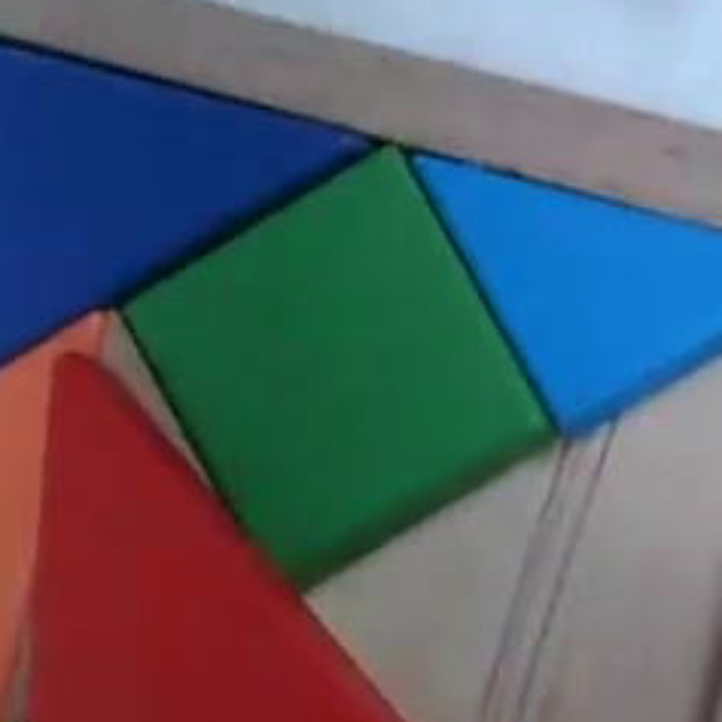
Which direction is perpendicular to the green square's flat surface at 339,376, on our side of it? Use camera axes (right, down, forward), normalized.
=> (-0.44, -0.19, -0.88)
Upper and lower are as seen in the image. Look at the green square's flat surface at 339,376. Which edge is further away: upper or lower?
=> Upper
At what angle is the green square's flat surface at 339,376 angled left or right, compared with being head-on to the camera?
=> 27 deg left
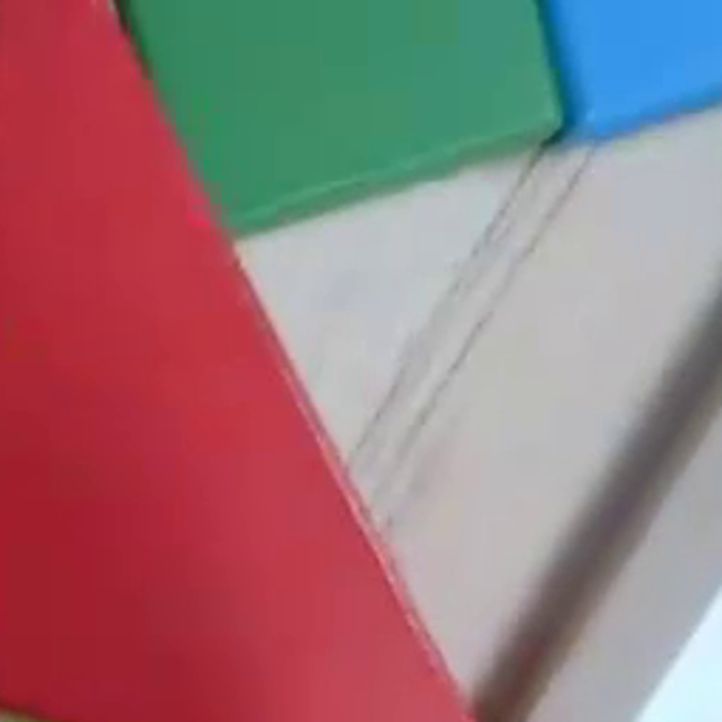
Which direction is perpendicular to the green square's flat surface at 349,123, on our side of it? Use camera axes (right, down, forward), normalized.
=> (0.08, -0.05, -1.00)
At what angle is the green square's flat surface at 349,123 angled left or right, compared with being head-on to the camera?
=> 4 deg right
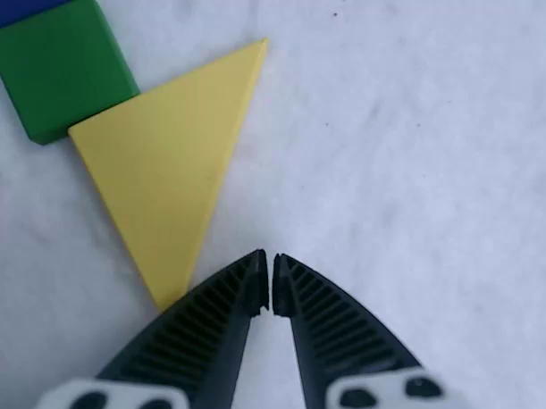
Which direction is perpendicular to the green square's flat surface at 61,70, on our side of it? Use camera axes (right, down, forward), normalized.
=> (0.03, -0.13, -0.99)
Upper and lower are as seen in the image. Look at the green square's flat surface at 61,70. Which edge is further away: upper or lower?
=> Upper
